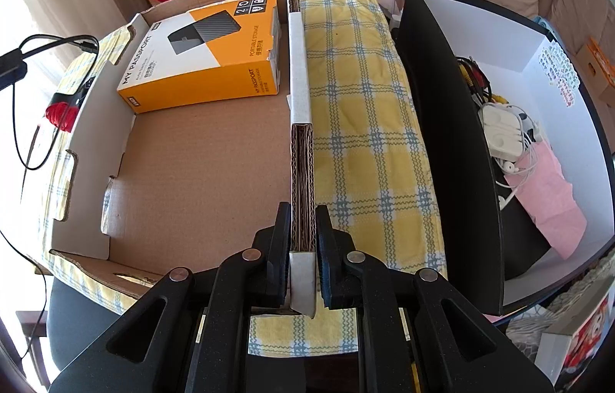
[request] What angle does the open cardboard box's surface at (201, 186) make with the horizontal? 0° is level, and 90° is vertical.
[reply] 0 deg.
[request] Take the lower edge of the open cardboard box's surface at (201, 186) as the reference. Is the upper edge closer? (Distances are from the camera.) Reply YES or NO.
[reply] NO
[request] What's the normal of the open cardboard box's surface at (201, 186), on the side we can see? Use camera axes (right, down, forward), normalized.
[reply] x=-0.05, y=-0.24, z=-0.97
